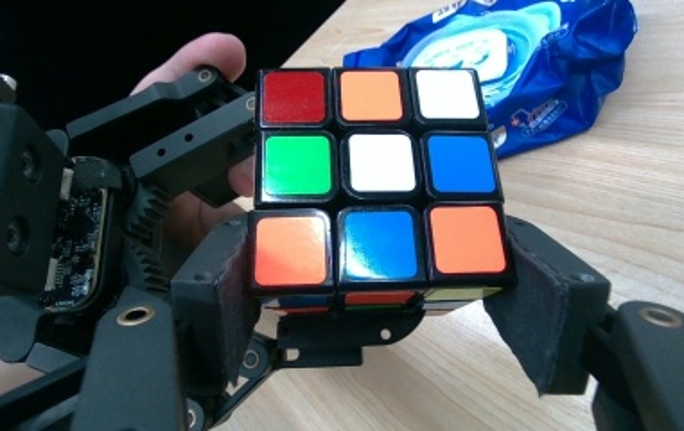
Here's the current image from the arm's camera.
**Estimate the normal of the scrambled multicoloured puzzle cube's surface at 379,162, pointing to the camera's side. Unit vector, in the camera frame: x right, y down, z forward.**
x=0.04, y=-0.32, z=-0.95

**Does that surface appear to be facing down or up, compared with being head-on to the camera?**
Up.

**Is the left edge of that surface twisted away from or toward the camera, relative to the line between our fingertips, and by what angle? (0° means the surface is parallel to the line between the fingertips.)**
Toward the camera by 1 degree.

